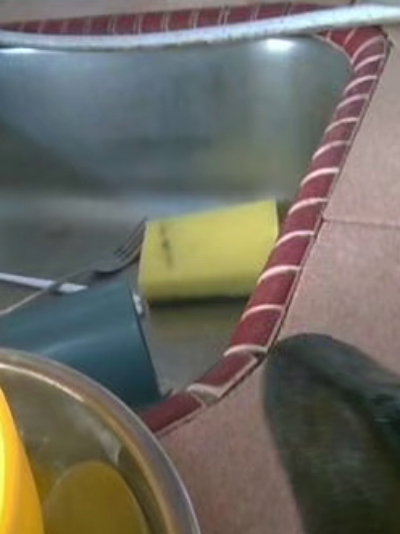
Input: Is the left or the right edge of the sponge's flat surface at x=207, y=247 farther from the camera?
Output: Left
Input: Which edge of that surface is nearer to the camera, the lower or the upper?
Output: Lower
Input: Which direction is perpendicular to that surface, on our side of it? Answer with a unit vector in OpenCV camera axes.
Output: [-0.20, -0.70, -0.69]
